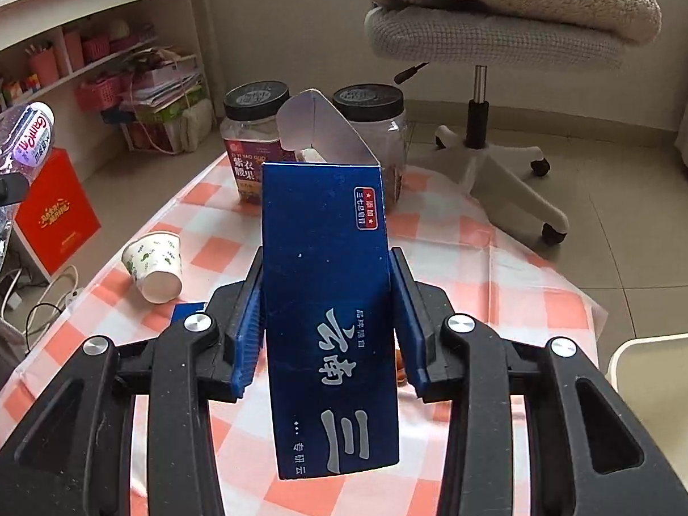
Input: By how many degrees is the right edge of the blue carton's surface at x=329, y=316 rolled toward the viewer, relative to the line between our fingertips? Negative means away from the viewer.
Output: -8
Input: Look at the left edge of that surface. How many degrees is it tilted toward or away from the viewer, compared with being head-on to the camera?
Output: 8 degrees toward
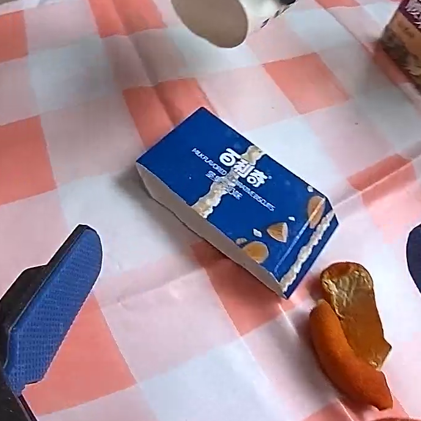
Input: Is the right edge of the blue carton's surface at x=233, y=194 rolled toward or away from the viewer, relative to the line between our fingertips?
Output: away
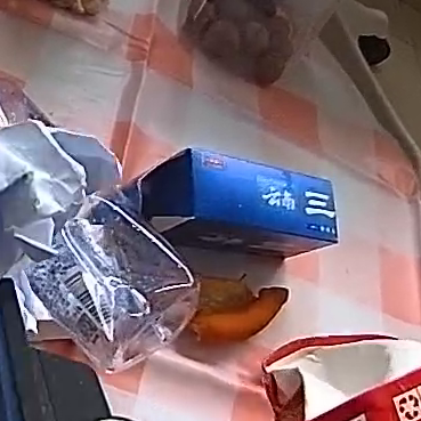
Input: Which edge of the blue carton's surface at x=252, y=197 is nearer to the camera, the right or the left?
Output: left
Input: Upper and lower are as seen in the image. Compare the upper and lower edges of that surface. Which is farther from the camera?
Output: upper
